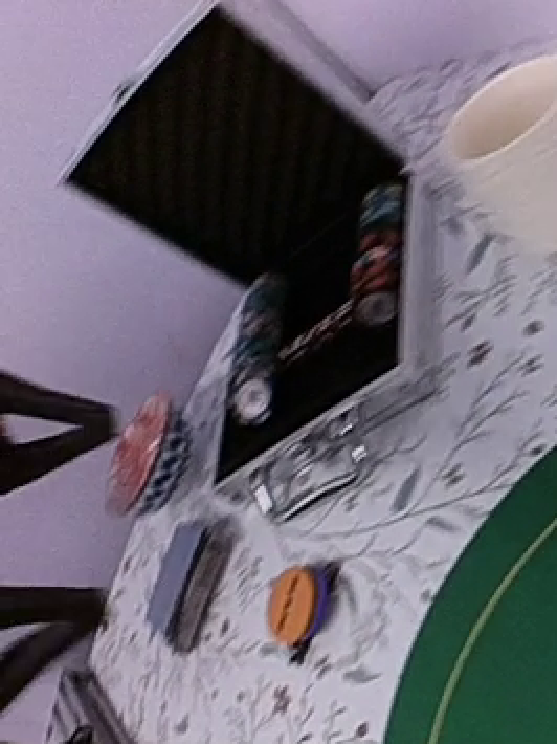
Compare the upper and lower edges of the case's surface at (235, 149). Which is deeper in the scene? The lower edge.
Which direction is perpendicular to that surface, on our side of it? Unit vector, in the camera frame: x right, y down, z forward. x=-0.01, y=0.82, z=-0.57
